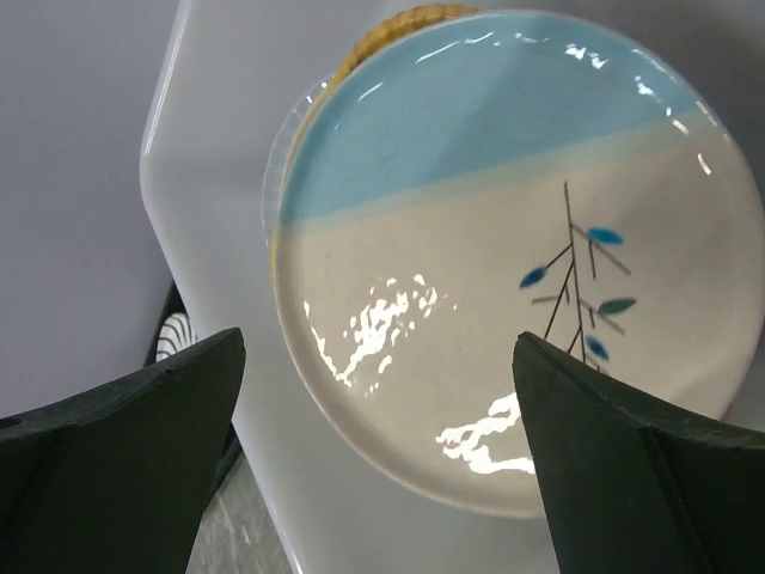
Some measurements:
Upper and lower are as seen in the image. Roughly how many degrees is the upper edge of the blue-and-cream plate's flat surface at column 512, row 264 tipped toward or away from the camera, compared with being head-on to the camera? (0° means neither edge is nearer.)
Toward by 4°
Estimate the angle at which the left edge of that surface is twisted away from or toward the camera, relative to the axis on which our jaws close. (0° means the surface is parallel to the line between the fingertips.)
Away by 29°
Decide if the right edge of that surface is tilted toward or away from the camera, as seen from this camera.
Toward
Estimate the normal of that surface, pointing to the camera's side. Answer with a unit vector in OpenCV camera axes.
[-0.51, 0.10, -0.86]
